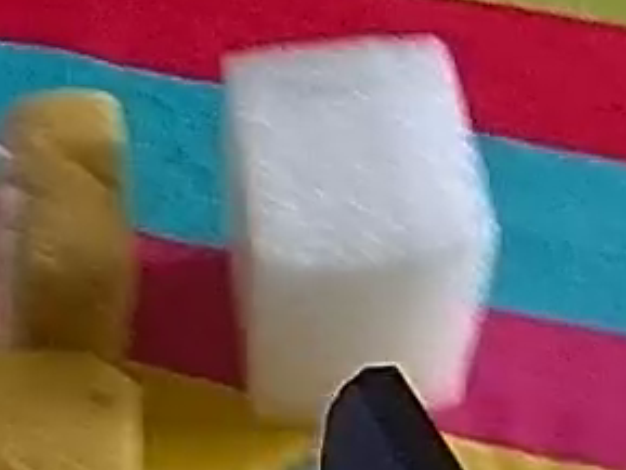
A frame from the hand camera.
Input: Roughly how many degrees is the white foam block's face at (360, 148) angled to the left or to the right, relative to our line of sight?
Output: right by 5 deg
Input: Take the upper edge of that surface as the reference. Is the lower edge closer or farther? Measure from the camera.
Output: closer
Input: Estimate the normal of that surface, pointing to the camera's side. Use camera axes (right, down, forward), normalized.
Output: (0.05, -0.58, -0.82)
